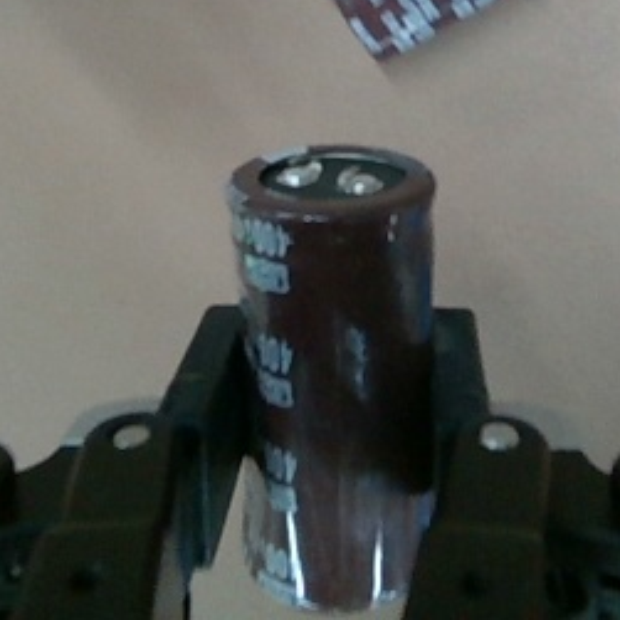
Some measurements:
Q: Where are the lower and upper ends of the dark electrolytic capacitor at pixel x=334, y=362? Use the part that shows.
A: x=349, y=610 and x=320, y=146
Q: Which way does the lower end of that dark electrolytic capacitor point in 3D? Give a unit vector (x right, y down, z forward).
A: x=0.07, y=0.90, z=0.43
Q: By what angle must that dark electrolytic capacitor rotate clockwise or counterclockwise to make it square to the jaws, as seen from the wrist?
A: Turn it clockwise by 1 degree.
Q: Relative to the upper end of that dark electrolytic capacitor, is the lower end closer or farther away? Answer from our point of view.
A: Farther away.
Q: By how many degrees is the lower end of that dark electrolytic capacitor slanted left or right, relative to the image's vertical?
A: Right by 4 degrees.
